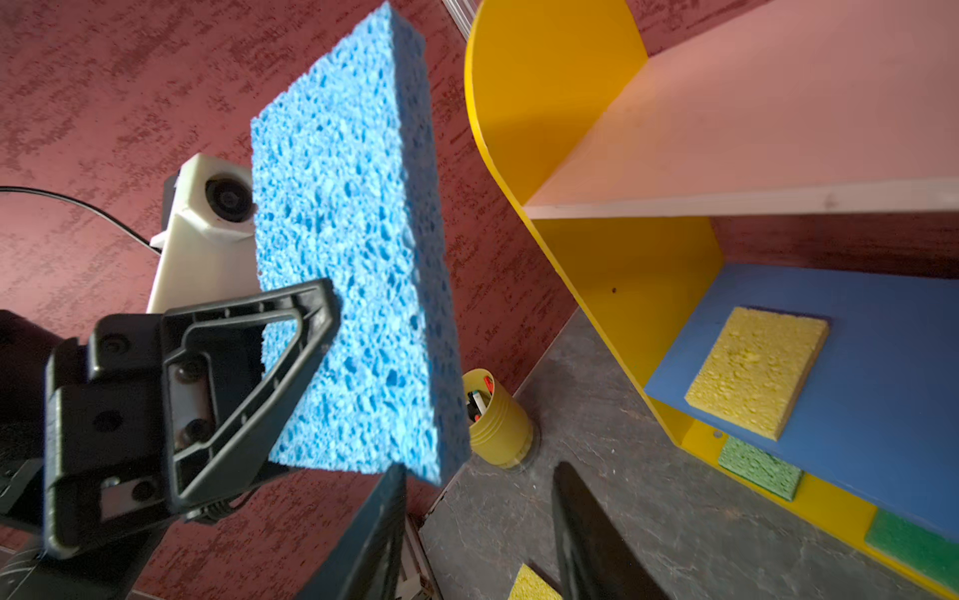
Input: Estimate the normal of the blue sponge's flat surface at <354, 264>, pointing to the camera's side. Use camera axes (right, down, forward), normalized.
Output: (-0.50, -0.03, -0.87)
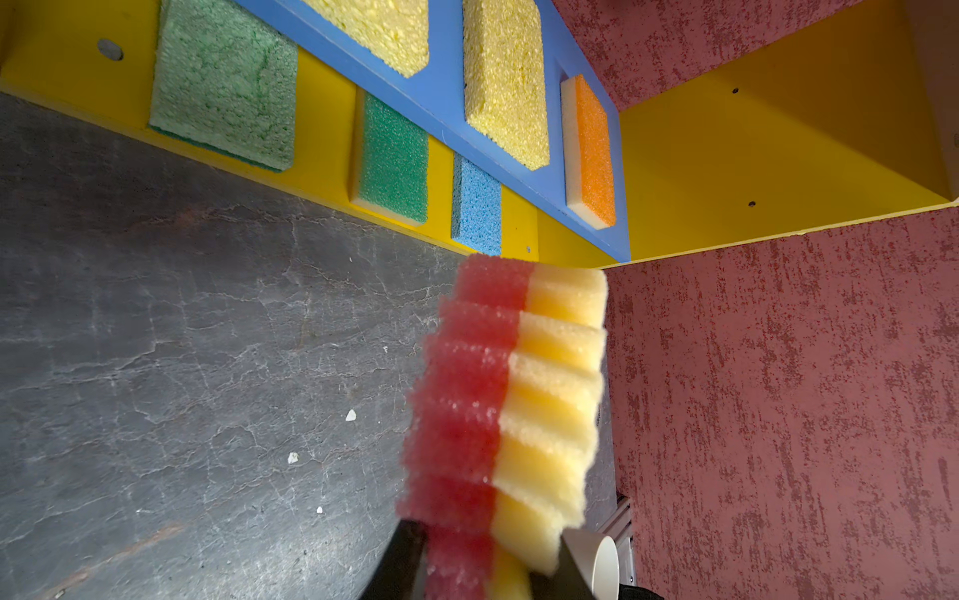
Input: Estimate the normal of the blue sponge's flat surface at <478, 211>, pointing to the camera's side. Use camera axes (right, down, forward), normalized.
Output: (0.76, -0.09, -0.64)
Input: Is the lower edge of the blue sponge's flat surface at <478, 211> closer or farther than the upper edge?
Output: Closer
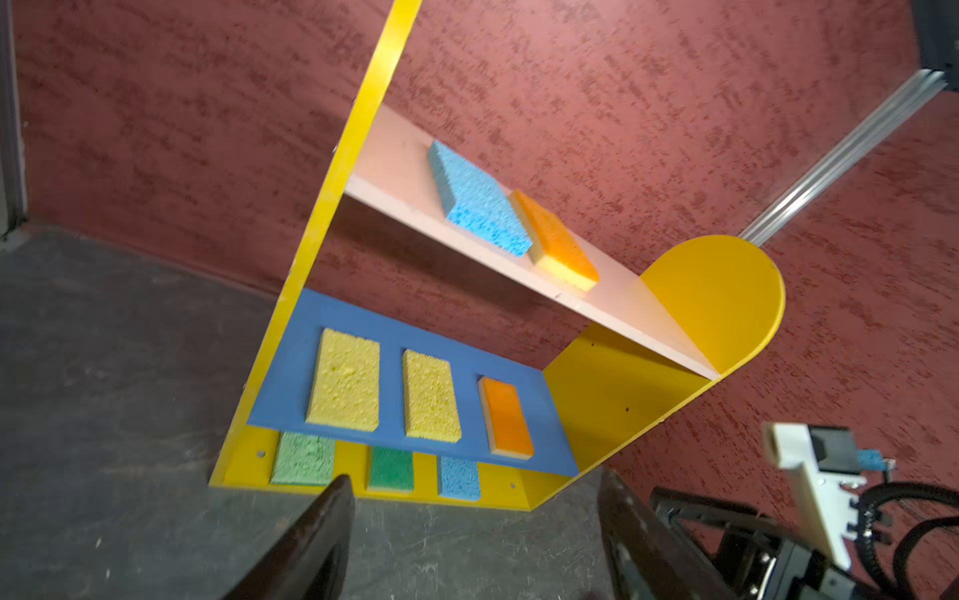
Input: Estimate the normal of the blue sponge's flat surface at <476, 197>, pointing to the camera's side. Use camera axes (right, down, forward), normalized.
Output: (0.56, -0.68, -0.47)
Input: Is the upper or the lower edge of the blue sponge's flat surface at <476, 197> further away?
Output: Upper
